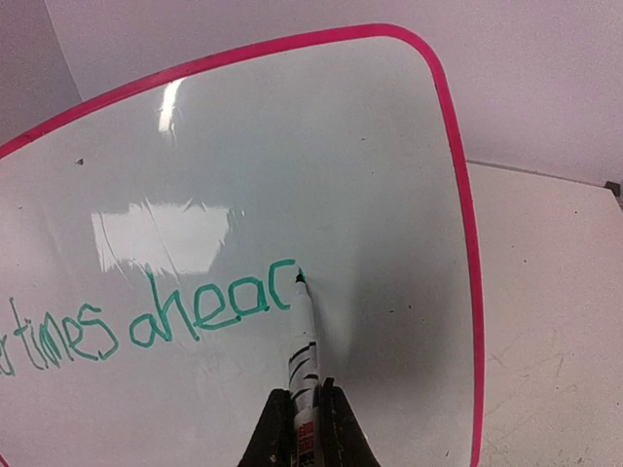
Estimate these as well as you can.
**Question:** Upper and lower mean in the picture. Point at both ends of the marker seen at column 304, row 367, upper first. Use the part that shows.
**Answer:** column 300, row 268 and column 309, row 466

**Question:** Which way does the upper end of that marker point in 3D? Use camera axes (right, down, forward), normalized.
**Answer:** [-0.05, -0.32, 0.95]

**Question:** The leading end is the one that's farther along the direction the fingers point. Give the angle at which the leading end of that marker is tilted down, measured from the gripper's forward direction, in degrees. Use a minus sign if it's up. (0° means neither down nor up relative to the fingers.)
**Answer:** 7

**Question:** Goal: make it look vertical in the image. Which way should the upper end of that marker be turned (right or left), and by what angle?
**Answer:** turn it right by 3°

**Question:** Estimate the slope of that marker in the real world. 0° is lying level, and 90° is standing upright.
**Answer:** 27°

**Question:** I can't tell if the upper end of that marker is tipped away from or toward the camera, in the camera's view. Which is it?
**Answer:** away from the camera

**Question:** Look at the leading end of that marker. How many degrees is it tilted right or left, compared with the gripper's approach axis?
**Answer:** left by 2°

